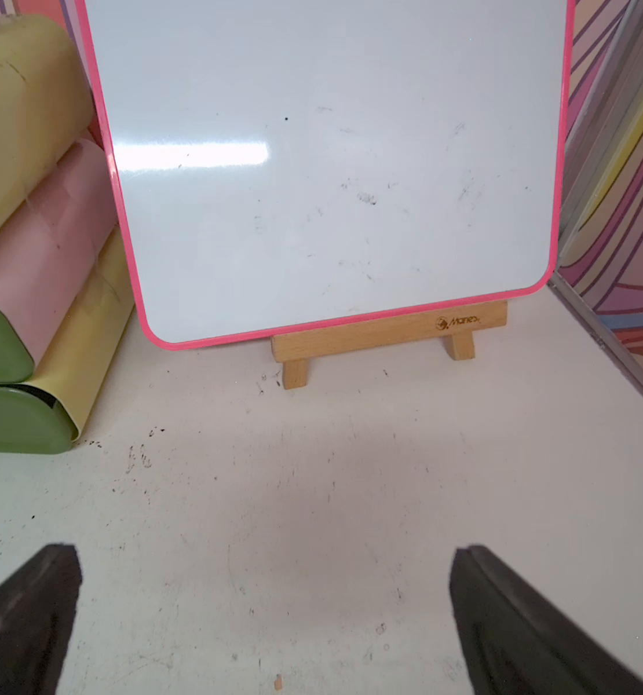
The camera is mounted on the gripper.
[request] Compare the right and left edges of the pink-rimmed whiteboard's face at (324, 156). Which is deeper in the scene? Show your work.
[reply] Normal (right, down, forward): x=0.26, y=0.28, z=-0.93
Result: right
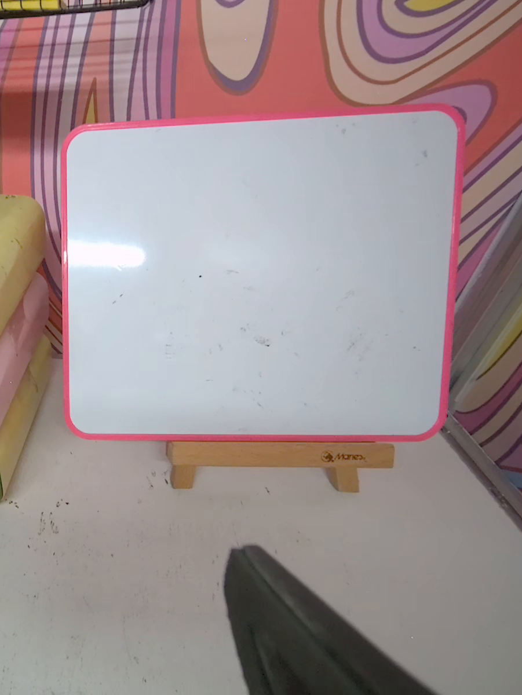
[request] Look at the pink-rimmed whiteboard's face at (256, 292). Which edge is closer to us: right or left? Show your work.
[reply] Normal (right, down, forward): x=0.42, y=0.09, z=-0.90
Result: left
